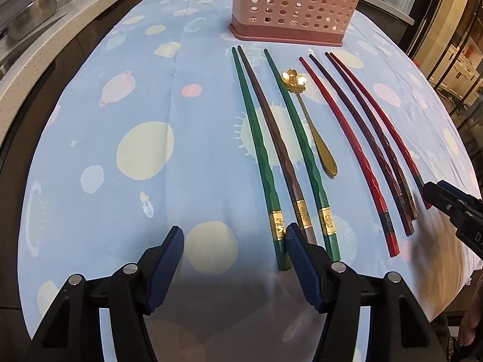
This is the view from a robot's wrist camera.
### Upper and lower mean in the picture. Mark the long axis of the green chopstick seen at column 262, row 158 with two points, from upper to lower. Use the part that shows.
column 232, row 47 and column 285, row 270

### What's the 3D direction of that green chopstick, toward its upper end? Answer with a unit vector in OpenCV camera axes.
x=-0.15, y=-0.91, z=0.39

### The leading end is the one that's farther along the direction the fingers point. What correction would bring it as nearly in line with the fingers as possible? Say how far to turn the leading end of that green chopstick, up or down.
turn it 49 degrees down

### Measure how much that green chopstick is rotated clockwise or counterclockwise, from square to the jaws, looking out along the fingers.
10 degrees counterclockwise

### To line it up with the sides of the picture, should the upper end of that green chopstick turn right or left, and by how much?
turn it 13 degrees right

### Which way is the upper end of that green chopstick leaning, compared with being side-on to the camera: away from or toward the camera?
away from the camera

